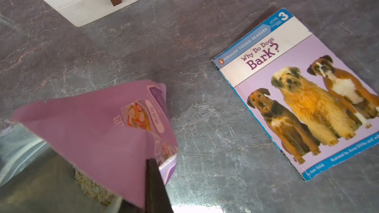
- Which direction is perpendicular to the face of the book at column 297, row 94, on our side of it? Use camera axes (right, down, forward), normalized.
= [-0.08, 0.03, -1.00]
